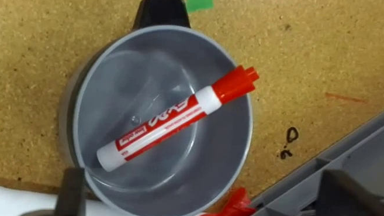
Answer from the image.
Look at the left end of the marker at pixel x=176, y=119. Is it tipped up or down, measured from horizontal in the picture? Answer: Down
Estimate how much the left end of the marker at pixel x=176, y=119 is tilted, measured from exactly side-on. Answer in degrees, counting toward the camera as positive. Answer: -7
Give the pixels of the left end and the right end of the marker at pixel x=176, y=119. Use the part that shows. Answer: x=101, y=165 and x=255, y=70
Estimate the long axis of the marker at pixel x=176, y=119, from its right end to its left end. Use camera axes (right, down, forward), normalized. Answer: (-0.85, 0.52, 0.08)
